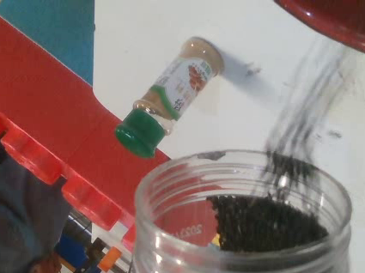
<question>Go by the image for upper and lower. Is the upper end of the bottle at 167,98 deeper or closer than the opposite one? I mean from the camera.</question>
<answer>deeper</answer>
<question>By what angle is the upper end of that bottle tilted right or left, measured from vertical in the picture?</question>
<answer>right by 40°</answer>
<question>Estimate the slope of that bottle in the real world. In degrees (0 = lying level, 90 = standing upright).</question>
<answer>88°</answer>
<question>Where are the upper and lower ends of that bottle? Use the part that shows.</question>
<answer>211,45 and 126,147</answer>
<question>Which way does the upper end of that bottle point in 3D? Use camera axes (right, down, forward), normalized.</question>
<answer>[0.60, -0.74, 0.32]</answer>
